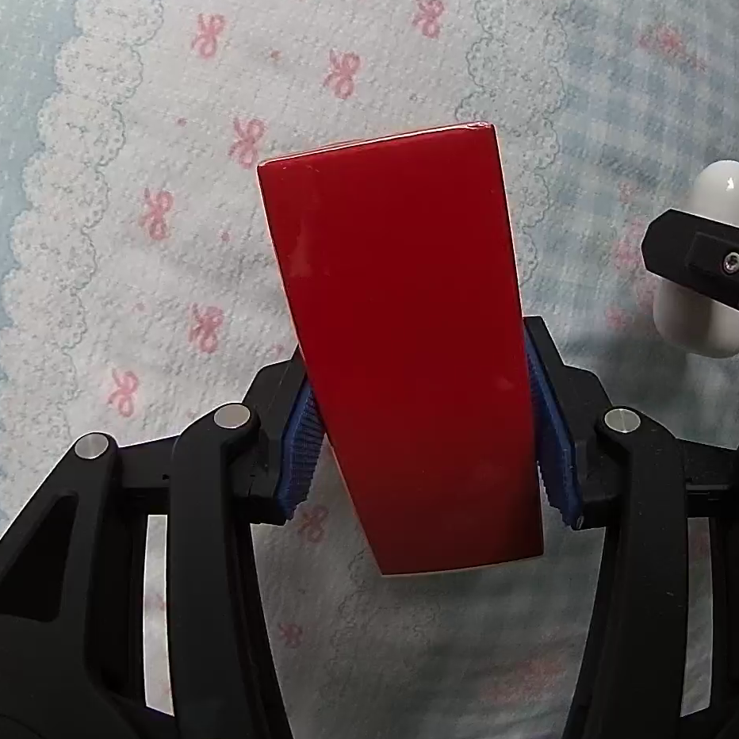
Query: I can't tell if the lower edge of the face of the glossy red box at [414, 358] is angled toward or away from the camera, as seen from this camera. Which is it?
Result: away from the camera
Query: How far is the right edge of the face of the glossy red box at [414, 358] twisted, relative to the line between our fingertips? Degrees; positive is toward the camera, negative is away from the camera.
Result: -2
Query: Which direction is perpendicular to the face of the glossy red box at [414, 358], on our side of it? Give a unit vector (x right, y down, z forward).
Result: [-0.07, 0.41, -0.91]
